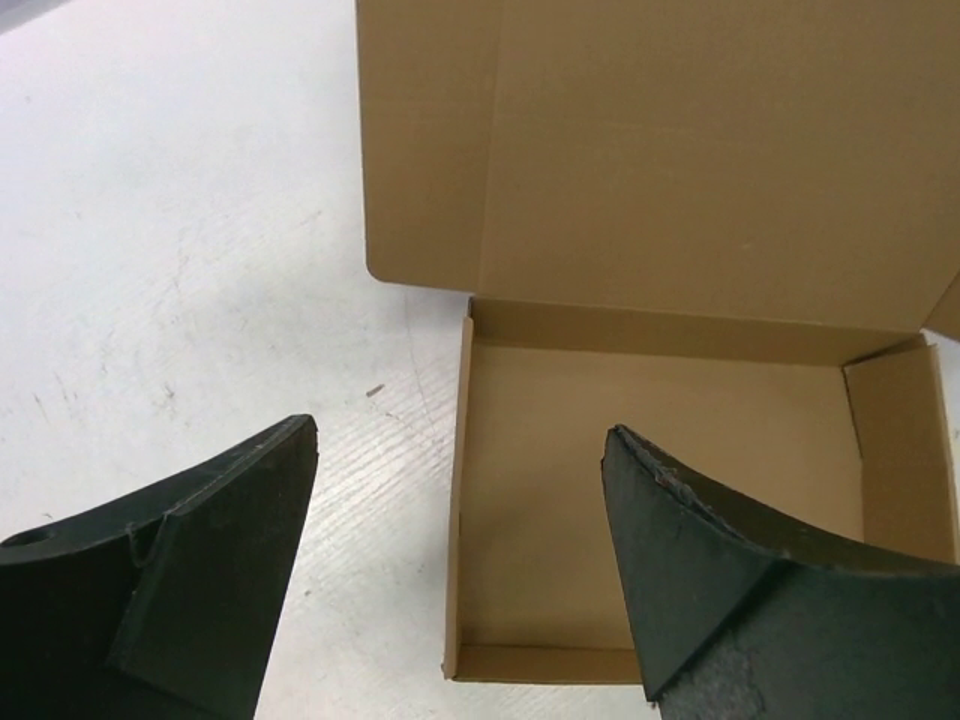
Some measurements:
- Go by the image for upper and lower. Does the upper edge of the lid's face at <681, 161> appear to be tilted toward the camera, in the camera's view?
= Yes
